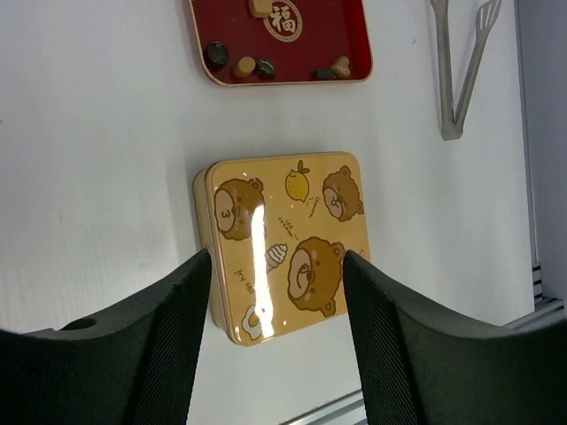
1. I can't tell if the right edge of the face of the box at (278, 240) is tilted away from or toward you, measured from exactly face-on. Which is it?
away
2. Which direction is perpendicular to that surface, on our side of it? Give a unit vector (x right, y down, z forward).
x=0.47, y=-0.02, z=-0.88
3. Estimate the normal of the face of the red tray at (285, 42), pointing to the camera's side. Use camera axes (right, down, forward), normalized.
x=0.48, y=-0.02, z=-0.88
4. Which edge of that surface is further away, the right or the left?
right
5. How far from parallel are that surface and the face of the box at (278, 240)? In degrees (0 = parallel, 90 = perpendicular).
0 degrees
